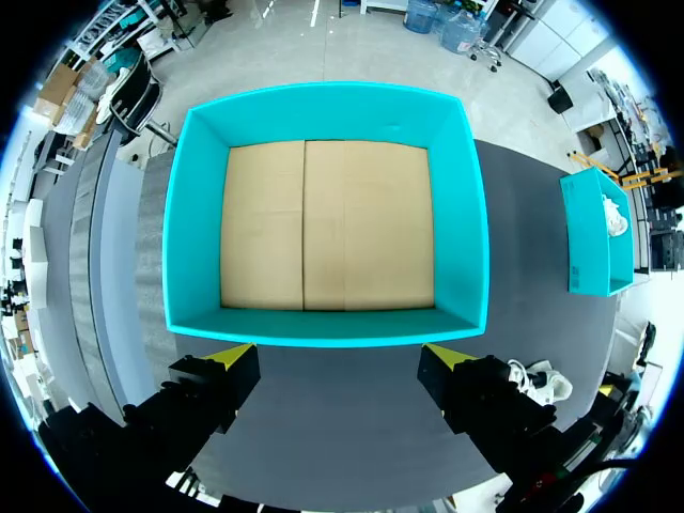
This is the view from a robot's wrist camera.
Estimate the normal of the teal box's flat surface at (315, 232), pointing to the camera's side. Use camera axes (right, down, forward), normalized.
(0.02, -0.04, -1.00)
